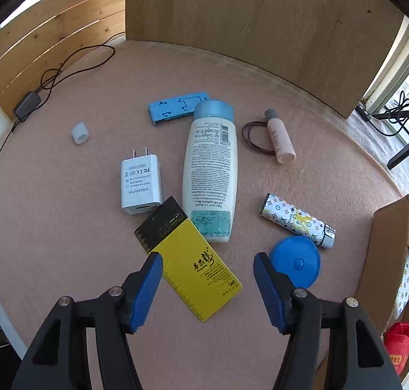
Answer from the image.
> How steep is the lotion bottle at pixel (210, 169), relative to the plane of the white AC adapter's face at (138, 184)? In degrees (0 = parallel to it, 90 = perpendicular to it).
4°
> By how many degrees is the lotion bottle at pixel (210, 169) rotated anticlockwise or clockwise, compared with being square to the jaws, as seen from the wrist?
3° clockwise
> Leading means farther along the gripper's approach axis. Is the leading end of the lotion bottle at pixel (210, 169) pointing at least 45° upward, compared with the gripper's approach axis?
Yes
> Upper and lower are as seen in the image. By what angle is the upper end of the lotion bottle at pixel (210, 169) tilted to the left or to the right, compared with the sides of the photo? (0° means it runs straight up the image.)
3° right
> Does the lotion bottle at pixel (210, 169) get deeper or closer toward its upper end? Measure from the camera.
Deeper
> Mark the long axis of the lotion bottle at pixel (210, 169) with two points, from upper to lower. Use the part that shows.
(214, 98) and (207, 242)
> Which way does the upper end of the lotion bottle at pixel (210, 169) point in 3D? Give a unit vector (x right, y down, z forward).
(0.05, -0.96, 0.29)
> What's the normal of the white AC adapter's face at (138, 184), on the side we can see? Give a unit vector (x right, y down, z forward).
(0.02, -0.35, -0.94)
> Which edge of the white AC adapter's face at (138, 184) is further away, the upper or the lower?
Upper
